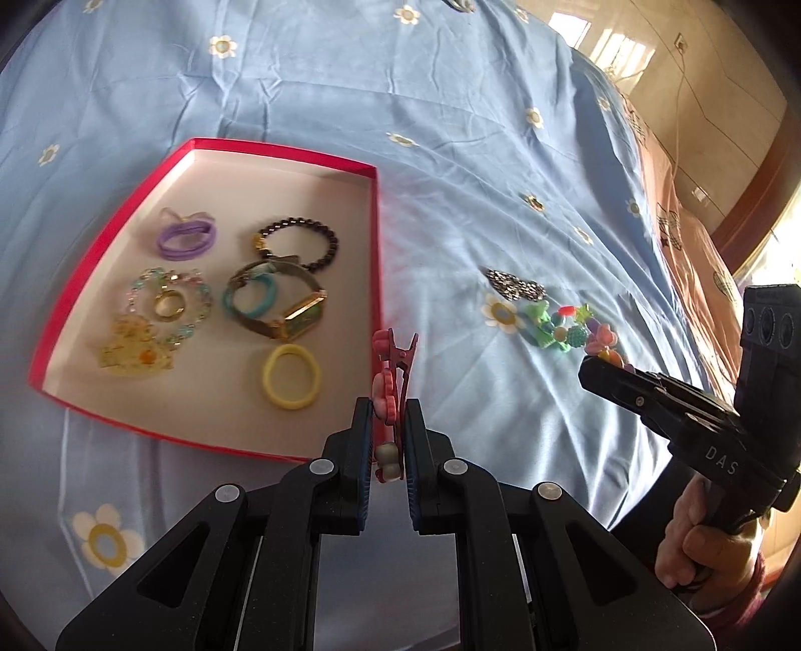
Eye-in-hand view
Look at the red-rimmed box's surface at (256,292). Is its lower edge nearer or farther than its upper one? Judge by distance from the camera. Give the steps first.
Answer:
Normal (right, down, forward): (0.35, -0.55, -0.76)
Result: Nearer.
